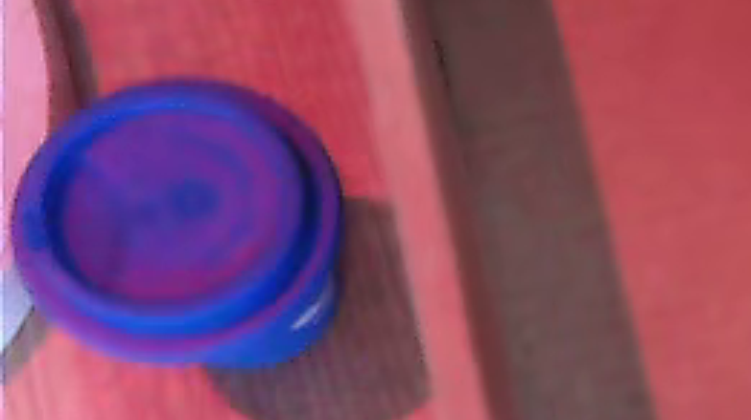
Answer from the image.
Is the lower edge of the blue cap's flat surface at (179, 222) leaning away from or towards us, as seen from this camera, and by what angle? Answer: 15° towards us
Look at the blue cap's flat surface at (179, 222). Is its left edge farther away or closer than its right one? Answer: farther away
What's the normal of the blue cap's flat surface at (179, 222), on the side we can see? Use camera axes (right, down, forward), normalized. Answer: (-0.13, -0.26, -0.96)
